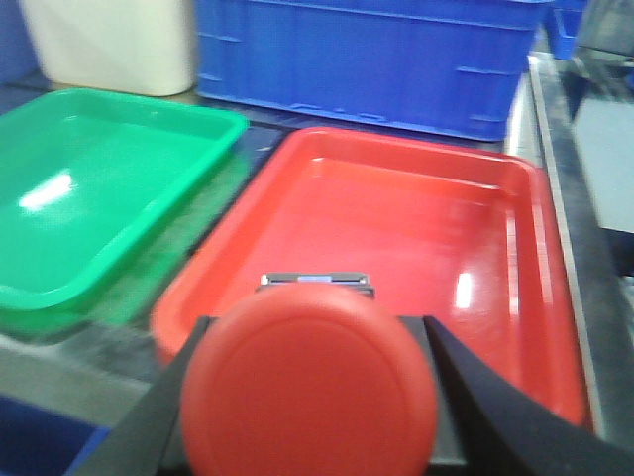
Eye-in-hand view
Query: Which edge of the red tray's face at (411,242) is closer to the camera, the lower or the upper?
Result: Lower
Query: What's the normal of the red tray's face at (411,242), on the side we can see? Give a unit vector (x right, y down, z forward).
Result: x=0.04, y=-0.78, z=-0.62
